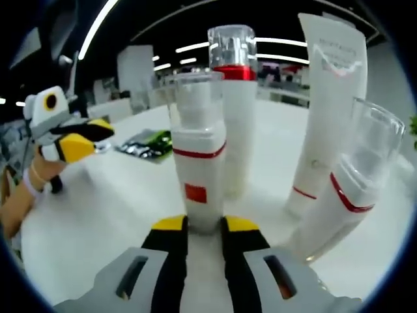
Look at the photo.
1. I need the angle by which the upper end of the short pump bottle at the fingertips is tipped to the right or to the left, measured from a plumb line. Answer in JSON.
{"direction": "right", "degrees": 1}
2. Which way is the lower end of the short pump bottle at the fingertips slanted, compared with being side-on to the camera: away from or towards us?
Away
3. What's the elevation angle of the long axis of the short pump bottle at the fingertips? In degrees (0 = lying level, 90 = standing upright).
85°
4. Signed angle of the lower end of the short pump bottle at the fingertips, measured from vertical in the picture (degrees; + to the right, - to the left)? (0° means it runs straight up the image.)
4
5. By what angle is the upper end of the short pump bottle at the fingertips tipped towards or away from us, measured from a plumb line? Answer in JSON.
{"direction": "away", "degrees": 5}
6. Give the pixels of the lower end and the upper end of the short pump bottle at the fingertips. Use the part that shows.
(206, 233) and (195, 71)
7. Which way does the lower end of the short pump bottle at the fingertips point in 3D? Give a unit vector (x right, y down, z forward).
(0.03, 0.89, 0.45)
